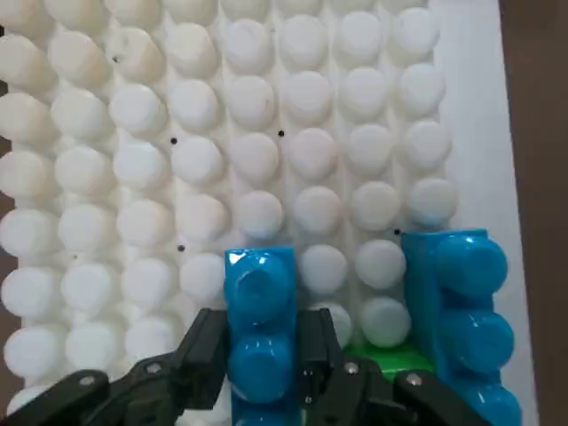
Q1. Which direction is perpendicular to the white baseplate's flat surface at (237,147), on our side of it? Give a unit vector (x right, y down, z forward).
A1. x=0.01, y=-0.04, z=-1.00

